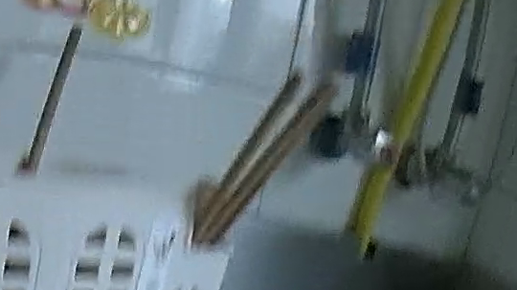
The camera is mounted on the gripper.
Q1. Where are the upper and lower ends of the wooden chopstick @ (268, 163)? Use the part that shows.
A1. (337, 83) and (200, 245)

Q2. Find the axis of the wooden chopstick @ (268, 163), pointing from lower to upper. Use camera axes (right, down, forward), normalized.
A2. x=0.57, y=-0.73, z=-0.38

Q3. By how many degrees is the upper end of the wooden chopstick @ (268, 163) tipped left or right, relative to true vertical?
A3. 24° right

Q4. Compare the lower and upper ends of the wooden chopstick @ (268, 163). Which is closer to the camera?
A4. upper

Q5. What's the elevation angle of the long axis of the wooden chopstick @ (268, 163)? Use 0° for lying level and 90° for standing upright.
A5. 59°

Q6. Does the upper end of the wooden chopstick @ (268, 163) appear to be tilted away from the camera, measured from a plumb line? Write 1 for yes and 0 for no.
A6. 0

